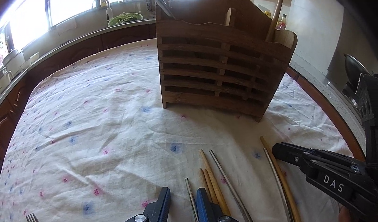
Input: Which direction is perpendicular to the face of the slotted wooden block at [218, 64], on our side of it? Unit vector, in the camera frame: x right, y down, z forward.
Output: (-0.08, 0.64, -0.76)
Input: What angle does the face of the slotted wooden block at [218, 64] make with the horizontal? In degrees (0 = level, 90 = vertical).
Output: 90°
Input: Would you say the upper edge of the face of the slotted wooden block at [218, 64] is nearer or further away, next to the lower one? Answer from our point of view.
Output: nearer
